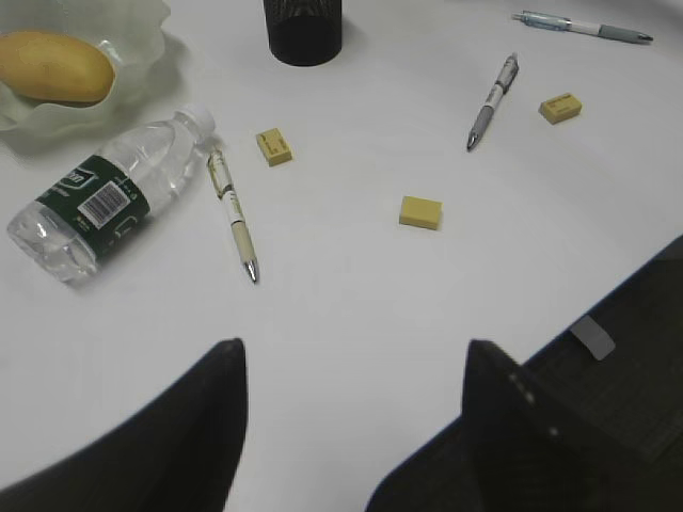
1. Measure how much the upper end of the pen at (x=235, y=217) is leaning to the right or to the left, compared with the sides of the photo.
19° left
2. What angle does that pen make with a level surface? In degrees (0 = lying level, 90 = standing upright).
1°
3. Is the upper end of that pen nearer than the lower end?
no
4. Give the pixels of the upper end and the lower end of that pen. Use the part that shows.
(x=212, y=149) and (x=257, y=282)
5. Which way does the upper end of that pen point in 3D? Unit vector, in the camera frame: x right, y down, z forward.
(-0.36, -0.77, 0.52)
